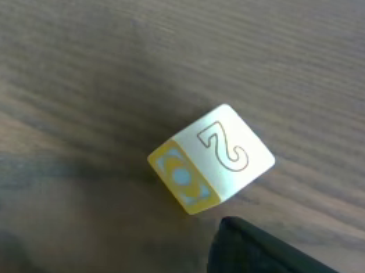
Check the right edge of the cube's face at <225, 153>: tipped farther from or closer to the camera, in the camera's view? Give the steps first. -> Normal (right, down, forward): [0.34, -0.29, -0.89]
Result: farther from the camera
